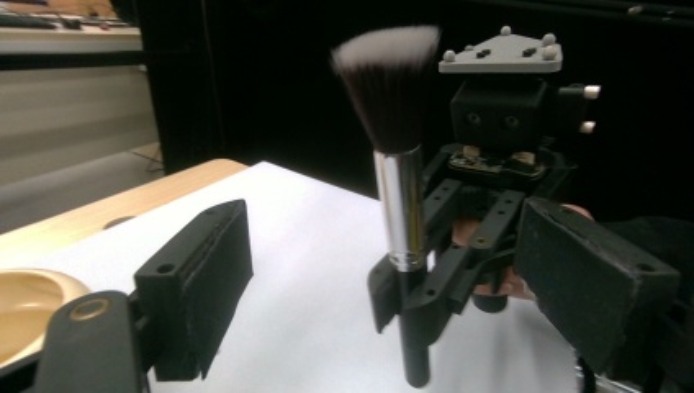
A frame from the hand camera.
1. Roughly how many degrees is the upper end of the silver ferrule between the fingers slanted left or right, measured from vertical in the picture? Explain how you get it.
Ends: upper column 397, row 148; lower column 410, row 271
Result: left by 6 degrees
